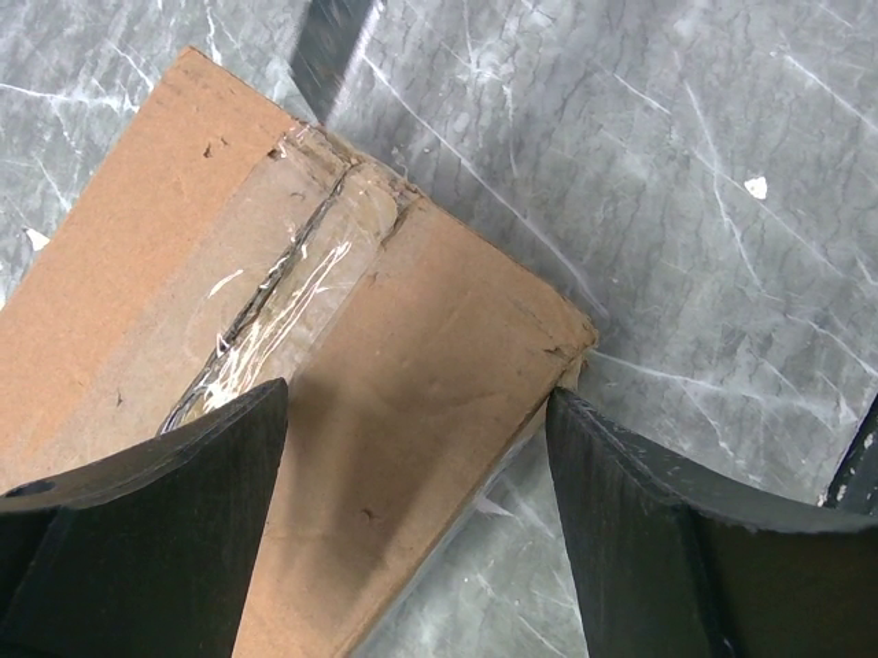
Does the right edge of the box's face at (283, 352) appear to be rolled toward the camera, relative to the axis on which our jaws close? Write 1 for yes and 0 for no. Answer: 1
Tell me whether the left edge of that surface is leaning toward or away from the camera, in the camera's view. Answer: away from the camera
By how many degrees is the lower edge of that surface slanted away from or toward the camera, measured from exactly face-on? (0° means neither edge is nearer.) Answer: toward the camera by 4°
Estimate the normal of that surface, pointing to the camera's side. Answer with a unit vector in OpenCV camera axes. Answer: (-0.21, -0.11, -0.97)
